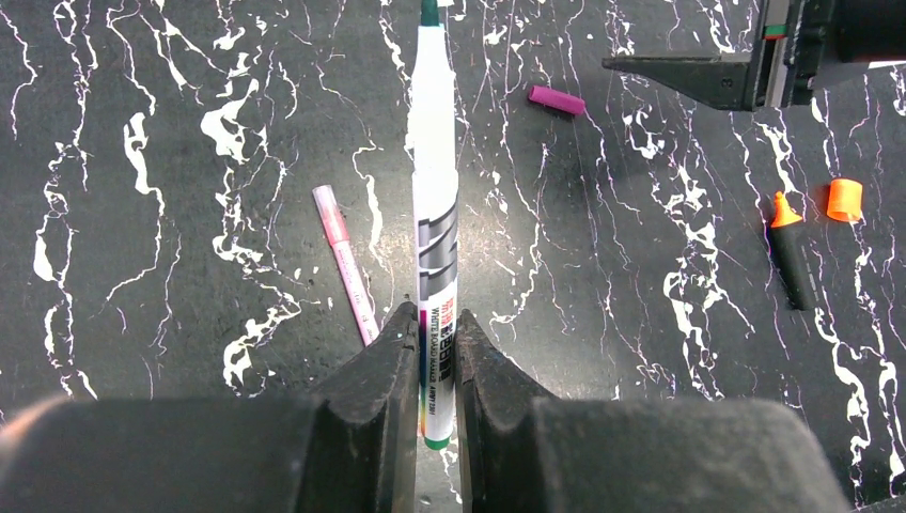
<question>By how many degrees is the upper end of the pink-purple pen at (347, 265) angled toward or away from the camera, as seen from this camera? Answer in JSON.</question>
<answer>{"direction": "away", "degrees": 5}</answer>
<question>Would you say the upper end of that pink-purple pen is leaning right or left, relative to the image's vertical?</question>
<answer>Left</answer>
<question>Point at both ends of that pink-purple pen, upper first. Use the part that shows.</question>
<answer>(321, 185) and (372, 343)</answer>
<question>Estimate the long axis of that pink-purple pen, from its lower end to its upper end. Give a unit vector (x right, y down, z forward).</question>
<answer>[-0.32, -0.95, 0.03]</answer>
